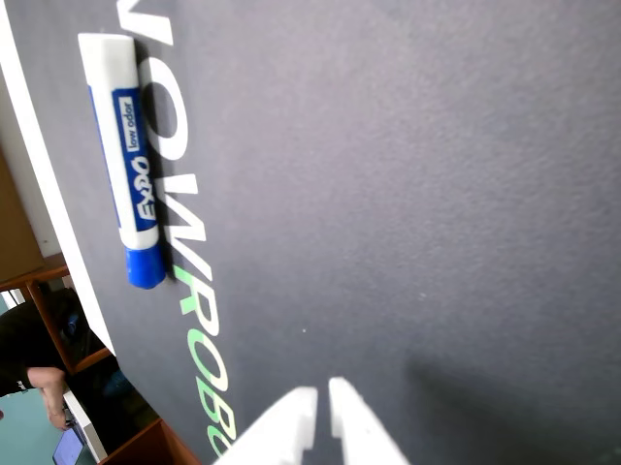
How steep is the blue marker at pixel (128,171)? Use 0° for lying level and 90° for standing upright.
0°
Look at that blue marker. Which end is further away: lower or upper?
lower
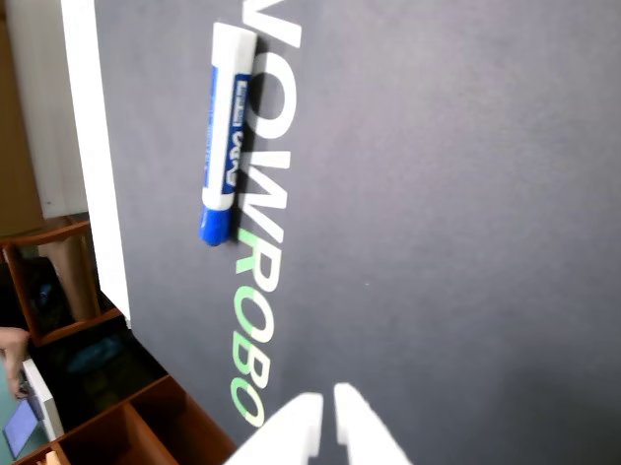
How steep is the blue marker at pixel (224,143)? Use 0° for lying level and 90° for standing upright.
0°
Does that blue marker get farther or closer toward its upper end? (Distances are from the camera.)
closer
